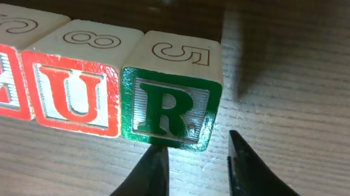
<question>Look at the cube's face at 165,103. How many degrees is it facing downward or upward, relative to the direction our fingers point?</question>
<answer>3 degrees down</answer>
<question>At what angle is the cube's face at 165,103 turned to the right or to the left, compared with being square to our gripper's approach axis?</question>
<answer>3 degrees left</answer>
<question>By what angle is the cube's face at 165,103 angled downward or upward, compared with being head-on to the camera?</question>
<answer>36 degrees down</answer>
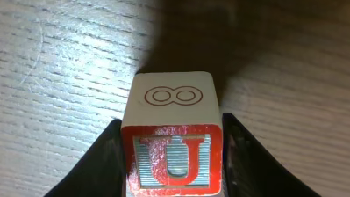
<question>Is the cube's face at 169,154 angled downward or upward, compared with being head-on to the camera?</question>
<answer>Down</answer>
